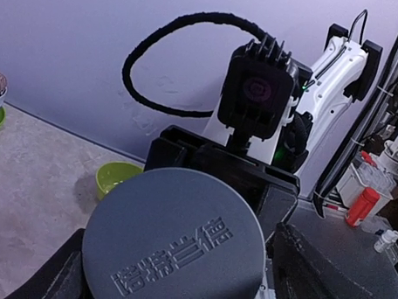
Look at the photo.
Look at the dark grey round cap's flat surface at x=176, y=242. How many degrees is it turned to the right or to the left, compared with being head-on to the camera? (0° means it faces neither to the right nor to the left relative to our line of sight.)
Left by 6 degrees.
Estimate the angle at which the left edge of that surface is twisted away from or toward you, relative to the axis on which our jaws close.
Away by 4 degrees.
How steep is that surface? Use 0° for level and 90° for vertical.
49 degrees.
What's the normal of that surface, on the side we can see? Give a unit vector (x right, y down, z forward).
x=-0.04, y=-0.26, z=-0.97
